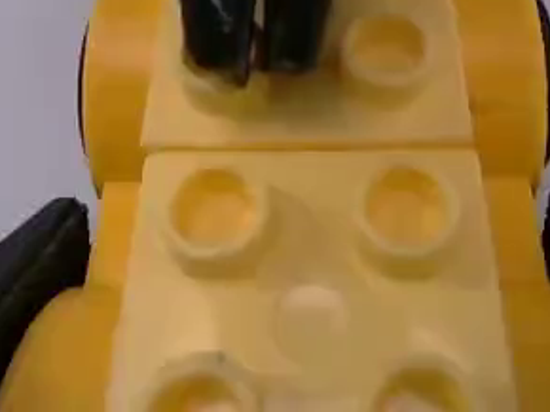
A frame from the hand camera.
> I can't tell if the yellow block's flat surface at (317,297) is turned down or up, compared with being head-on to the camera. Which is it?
up
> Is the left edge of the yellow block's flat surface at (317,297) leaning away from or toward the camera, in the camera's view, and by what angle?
away by 1 degree
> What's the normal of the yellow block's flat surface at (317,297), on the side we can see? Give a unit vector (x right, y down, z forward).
(-0.07, -0.37, -0.93)
